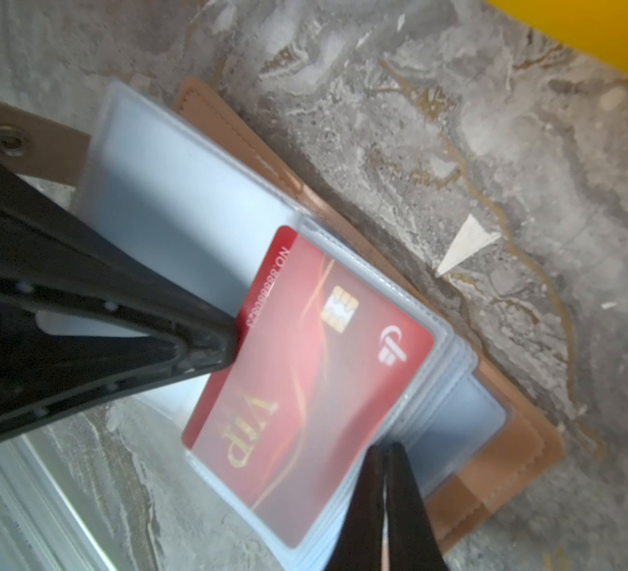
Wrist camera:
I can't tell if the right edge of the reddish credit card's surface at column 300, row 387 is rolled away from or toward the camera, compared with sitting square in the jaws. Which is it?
Toward

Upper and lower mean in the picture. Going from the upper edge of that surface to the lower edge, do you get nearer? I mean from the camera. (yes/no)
No

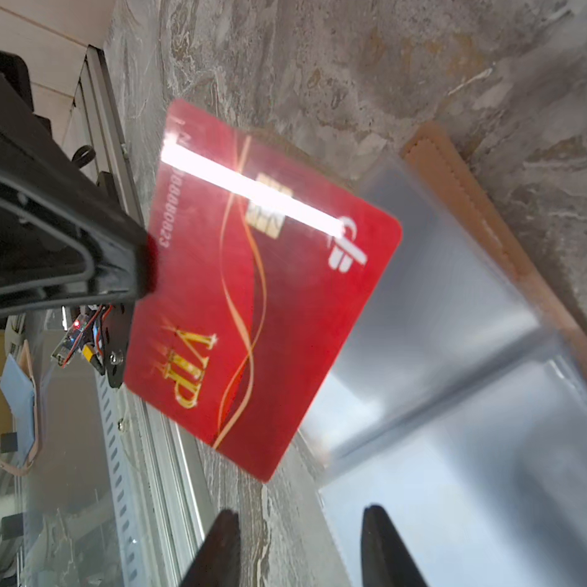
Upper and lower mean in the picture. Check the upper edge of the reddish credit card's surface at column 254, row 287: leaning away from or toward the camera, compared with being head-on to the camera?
Toward

